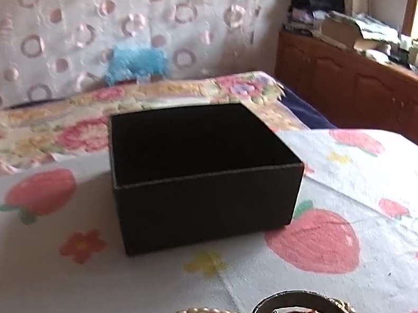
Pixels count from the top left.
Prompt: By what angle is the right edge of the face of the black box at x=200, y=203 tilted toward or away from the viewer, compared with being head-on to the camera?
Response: away from the viewer by 20 deg

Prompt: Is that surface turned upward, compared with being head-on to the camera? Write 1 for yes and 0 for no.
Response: 0

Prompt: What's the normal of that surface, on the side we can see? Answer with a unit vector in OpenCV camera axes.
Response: x=0.29, y=0.47, z=-0.83

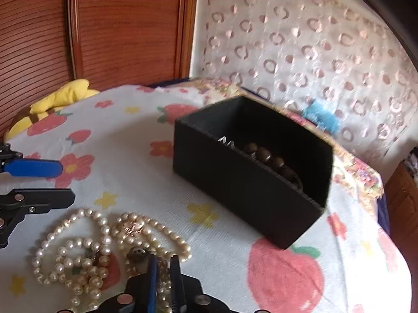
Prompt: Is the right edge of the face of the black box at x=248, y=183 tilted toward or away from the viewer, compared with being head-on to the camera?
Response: toward the viewer

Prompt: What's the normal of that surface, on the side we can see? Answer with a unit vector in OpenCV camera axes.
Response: x=-0.56, y=0.40, z=-0.72

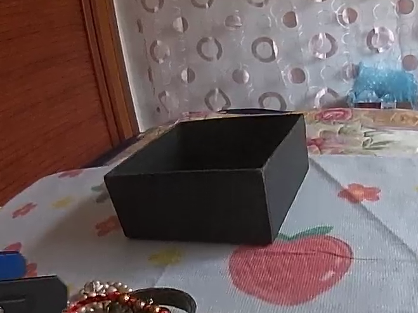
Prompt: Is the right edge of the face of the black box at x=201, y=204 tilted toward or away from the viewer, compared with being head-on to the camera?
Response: toward the viewer

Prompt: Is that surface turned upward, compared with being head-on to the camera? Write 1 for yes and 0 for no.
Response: 0

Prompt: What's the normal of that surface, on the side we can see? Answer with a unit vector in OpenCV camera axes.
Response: x=-0.39, y=0.38, z=-0.84

